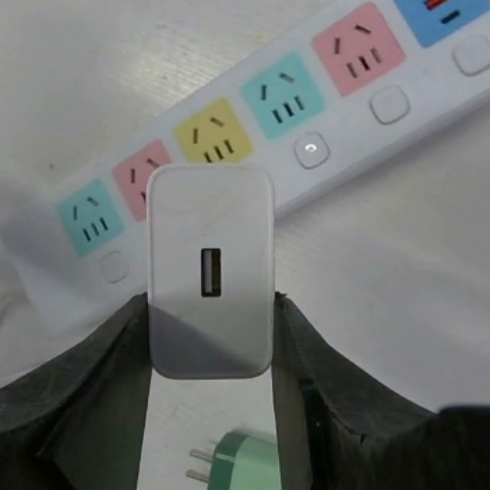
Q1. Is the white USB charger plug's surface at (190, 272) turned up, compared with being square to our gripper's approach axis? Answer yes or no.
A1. Yes

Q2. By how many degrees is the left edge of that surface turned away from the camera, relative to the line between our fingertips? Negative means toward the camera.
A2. -2

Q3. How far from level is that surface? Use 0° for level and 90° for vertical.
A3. 20 deg

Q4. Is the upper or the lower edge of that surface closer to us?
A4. Upper

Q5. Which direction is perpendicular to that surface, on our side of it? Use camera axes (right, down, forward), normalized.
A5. x=0.05, y=0.13, z=-0.99

